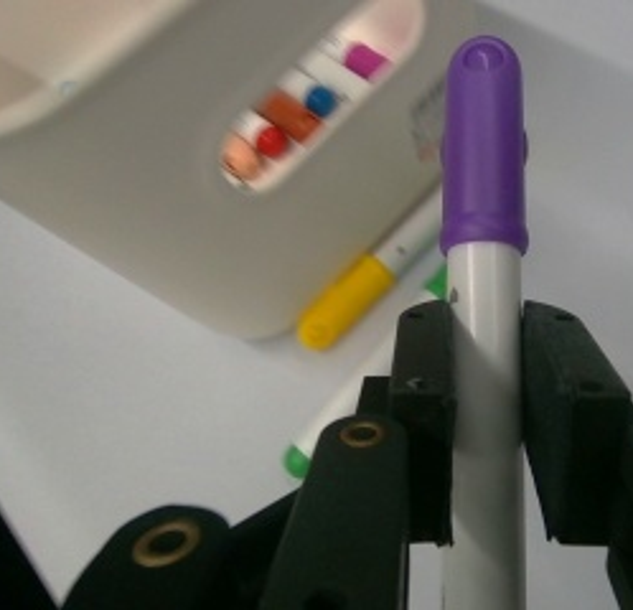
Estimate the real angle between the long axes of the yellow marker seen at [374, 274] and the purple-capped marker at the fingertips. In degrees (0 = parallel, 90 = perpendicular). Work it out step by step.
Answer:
Ends: right [444, 205]; left [303, 343]
Axis, left to right (right, down, forward): [0.71, -0.70, 0.08]
Other ends: upper [481, 36]; lower [486, 251]
Other axis, lower to upper: [0.03, -0.99, 0.16]
Result: 44°.
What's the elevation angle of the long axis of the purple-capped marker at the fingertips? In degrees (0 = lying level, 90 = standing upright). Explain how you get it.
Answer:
Ends: upper [481, 36]; lower [486, 251]
Axis, lower to upper (right, down, forward): [0.03, -0.99, 0.16]
Up: [-0.35, -0.38, -0.86]
Result: 13°.
